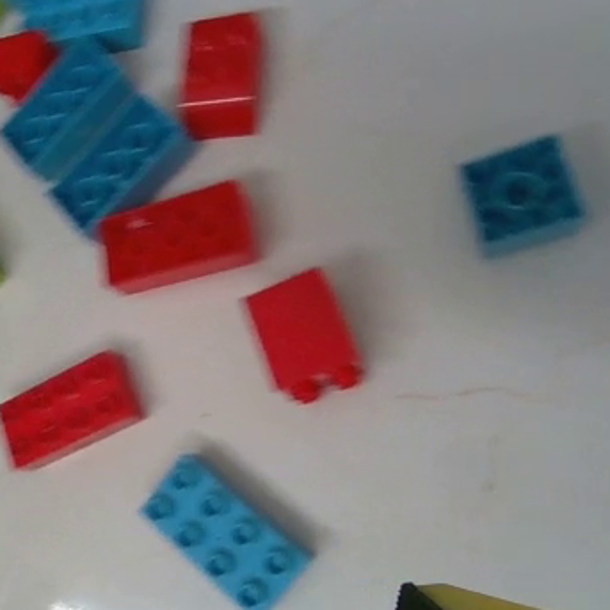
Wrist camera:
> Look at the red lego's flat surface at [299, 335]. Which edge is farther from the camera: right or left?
the left edge
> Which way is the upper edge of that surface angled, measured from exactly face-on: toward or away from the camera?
away from the camera
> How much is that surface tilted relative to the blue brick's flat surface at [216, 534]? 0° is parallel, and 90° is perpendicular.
3 degrees
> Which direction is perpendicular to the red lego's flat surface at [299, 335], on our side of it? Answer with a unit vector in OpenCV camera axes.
(-0.19, -0.19, -0.96)
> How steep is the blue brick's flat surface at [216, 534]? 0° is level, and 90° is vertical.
3 degrees
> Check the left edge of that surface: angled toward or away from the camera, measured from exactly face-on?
away from the camera
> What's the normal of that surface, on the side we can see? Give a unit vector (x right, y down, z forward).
(-0.19, -0.25, -0.95)
